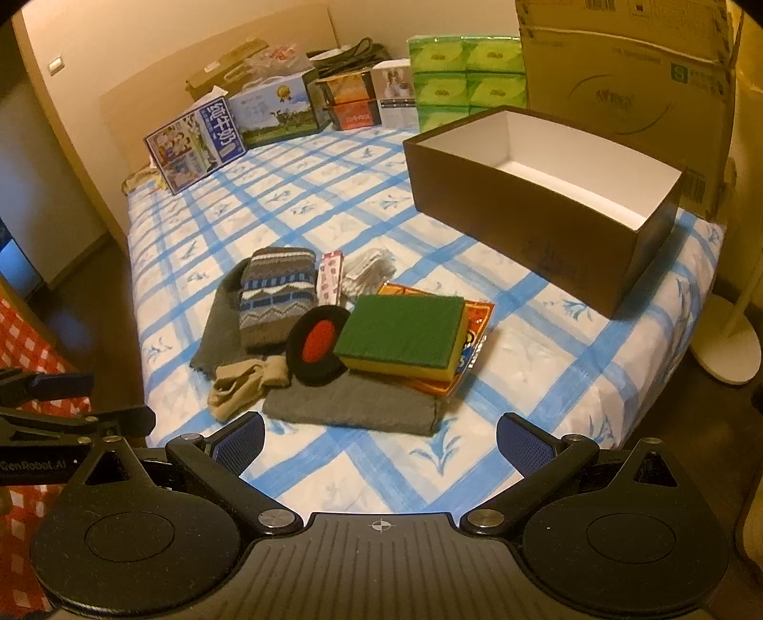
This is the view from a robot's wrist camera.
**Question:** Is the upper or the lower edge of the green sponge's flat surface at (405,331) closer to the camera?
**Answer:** the lower edge

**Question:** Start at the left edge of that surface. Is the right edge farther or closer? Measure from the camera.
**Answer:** closer

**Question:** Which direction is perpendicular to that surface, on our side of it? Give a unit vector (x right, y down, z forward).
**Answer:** x=-0.36, y=-0.59, z=-0.72

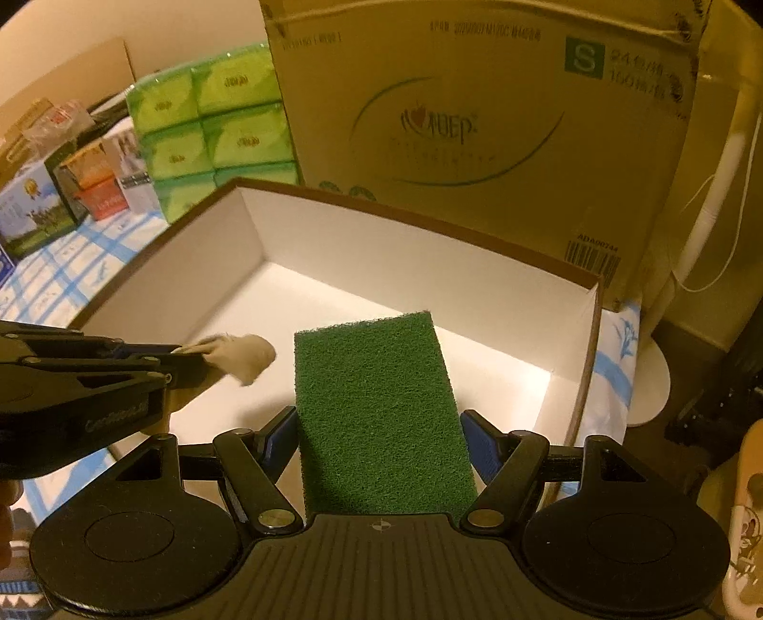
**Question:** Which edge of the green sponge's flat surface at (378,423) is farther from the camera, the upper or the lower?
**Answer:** the upper edge

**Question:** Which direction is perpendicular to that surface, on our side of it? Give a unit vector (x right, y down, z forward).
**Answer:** x=-0.02, y=-0.57, z=-0.82

